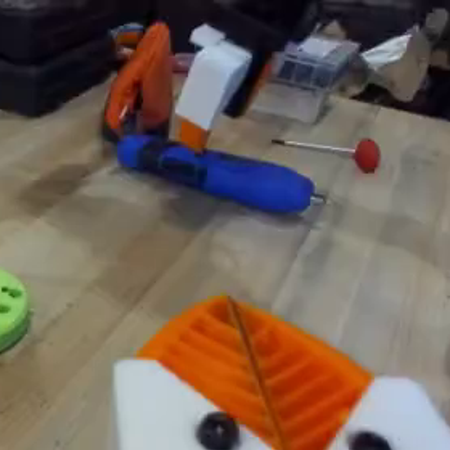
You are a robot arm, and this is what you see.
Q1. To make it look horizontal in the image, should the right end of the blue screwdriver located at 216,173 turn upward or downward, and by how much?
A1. Turn it 16° upward.

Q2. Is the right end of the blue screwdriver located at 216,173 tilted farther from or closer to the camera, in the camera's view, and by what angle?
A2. 16° closer to the camera.

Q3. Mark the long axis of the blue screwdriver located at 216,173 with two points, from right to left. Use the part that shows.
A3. 321,202 and 118,145

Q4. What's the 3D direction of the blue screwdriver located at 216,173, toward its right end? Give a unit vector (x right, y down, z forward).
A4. (0.92, 0.31, -0.23)

